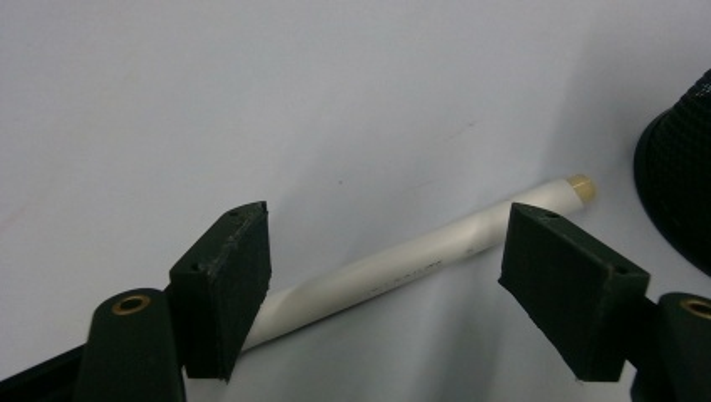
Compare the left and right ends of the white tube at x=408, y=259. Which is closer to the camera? the left end
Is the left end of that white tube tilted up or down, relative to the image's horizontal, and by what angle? down by 24 deg
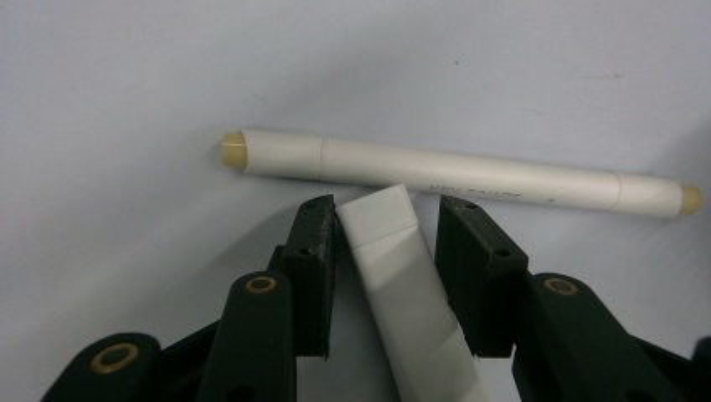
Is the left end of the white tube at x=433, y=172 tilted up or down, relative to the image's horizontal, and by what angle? up by 6 deg
